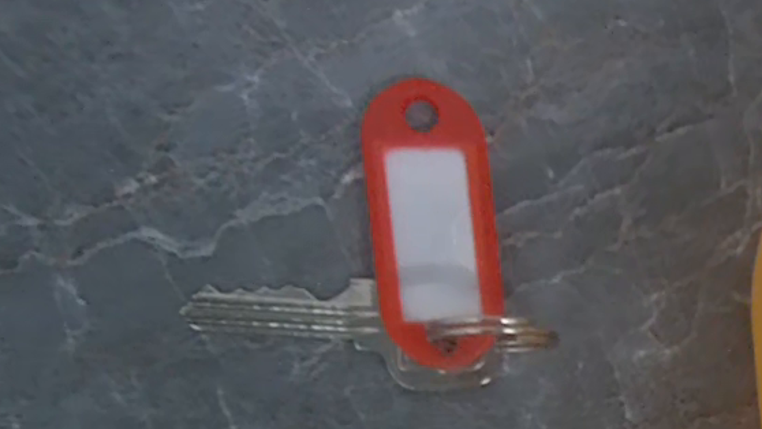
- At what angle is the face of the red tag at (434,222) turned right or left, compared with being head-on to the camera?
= 2° left
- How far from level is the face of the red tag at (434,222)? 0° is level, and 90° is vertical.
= 3°
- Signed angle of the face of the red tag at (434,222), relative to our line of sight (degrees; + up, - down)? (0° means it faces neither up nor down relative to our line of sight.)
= 18
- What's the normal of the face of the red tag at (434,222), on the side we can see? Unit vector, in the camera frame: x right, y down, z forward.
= (-0.09, -0.31, -0.95)
